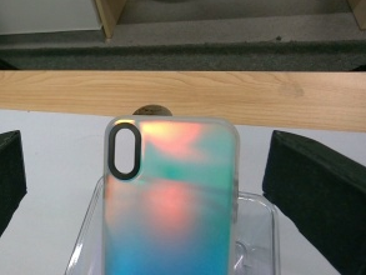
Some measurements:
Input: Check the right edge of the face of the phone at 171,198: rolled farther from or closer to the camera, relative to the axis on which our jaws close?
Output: Closer
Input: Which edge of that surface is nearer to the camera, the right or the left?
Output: Right
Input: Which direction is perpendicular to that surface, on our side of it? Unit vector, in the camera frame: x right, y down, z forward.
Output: x=-0.10, y=0.04, z=-0.99
